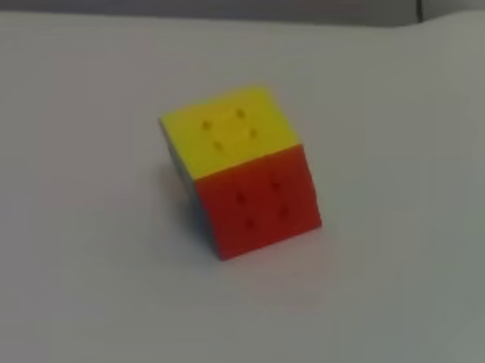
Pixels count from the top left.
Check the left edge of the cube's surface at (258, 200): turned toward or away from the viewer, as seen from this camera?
toward
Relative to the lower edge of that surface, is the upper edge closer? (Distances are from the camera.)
yes
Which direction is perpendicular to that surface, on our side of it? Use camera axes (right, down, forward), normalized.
x=0.28, y=0.55, z=-0.79
